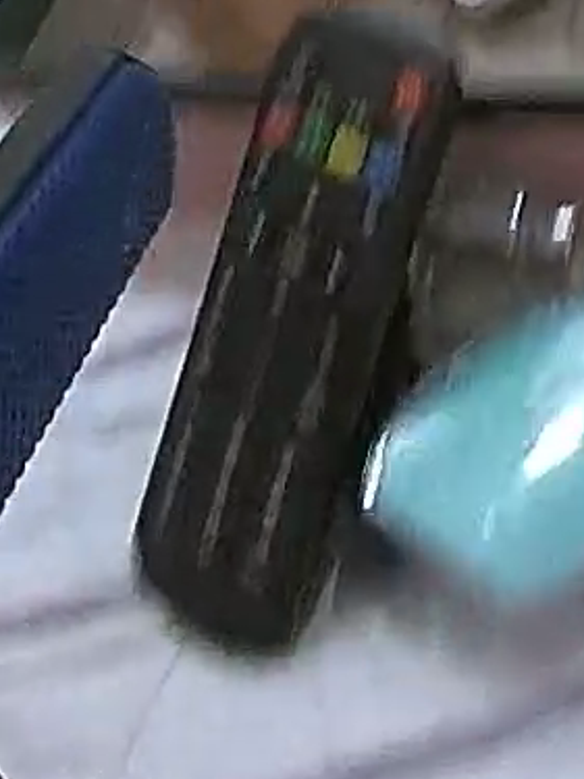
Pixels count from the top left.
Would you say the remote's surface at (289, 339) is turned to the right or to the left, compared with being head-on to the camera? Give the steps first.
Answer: Normal (right, down, forward): x=-0.56, y=0.05, z=-0.83
Result: To the left
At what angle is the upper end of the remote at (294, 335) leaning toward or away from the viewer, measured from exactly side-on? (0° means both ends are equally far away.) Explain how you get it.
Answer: Ends: upper (392, 24); lower (208, 642)
Axis, lower to upper (right, down, forward): x=0.29, y=-0.92, z=-0.26
Result: Toward the viewer by 14°
